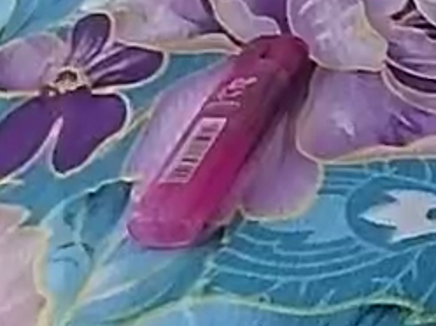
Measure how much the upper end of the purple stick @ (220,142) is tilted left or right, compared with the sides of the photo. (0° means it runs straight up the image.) Right by 34 degrees
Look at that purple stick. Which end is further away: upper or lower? Upper
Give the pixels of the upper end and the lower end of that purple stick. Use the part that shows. (295,34) and (149,252)
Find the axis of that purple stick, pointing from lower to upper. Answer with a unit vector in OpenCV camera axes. x=0.41, y=-0.62, z=0.67
